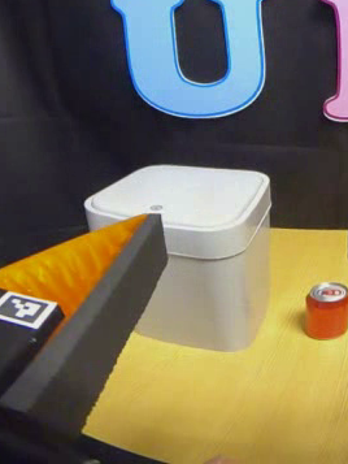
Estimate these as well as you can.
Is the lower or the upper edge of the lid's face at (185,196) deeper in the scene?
Upper

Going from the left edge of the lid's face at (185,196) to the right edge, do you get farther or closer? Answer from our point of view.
Closer

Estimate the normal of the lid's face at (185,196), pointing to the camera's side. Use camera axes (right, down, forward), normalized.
x=-0.09, y=-0.86, z=-0.50

